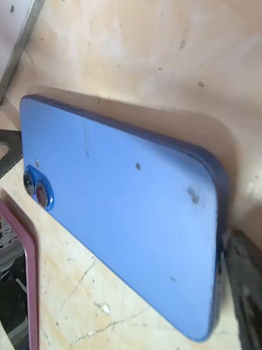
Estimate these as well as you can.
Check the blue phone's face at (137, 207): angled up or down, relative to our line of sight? Down.
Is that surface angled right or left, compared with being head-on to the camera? Left.
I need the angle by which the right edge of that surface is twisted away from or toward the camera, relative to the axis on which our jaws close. Toward by 48 deg.
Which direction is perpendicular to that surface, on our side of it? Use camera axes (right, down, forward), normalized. [-0.67, 0.33, -0.66]
